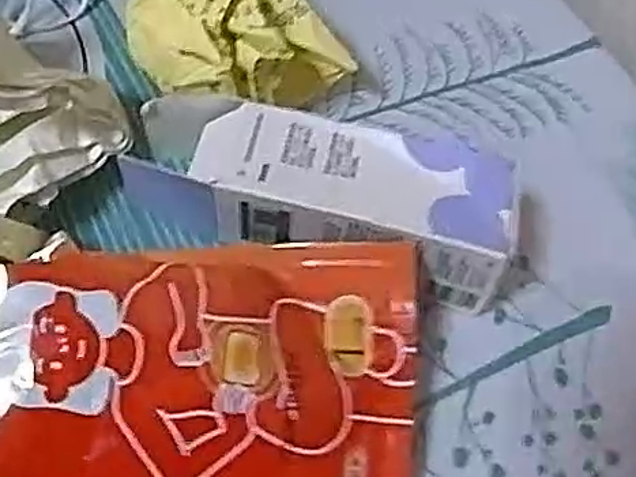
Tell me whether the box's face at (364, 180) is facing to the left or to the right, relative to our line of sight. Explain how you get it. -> Normal (right, down, forward): x=0.07, y=-0.57, z=-0.82
Result: right
